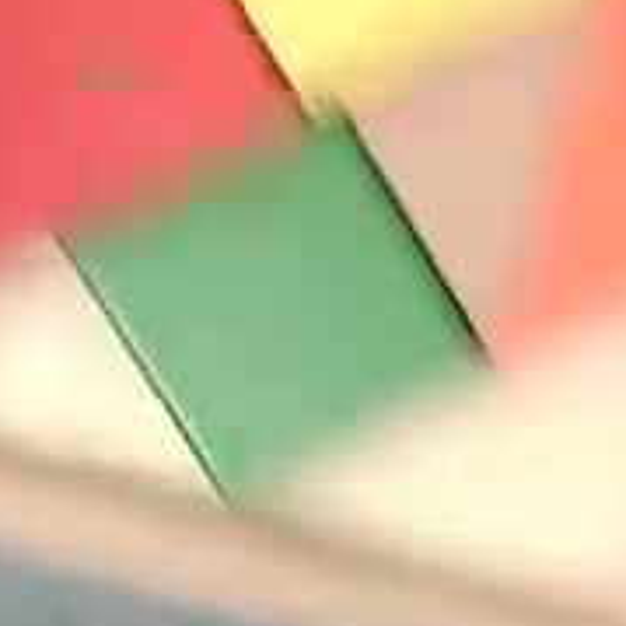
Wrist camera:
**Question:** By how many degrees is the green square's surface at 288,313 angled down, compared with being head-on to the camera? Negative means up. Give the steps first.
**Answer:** Normal (right, down, forward): [-0.27, 0.10, -0.96]
Result: 6

